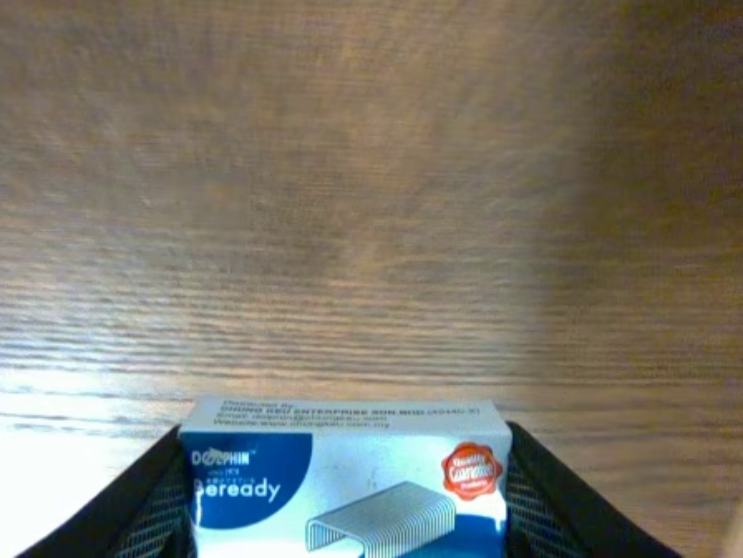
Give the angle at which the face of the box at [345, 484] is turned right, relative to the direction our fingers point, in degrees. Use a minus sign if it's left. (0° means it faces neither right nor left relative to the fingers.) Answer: -1
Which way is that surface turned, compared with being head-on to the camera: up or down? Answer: Down
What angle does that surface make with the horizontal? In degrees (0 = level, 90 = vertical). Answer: 10°
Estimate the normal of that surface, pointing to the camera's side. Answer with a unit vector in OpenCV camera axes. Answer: (0.02, 0.11, -0.99)
